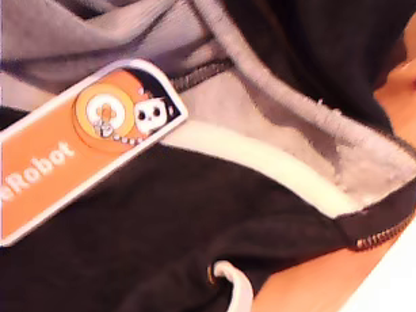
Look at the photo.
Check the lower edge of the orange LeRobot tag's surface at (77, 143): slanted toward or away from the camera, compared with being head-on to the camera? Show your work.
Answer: Normal (right, down, forward): [0.42, 0.19, -0.89]
Result: away from the camera
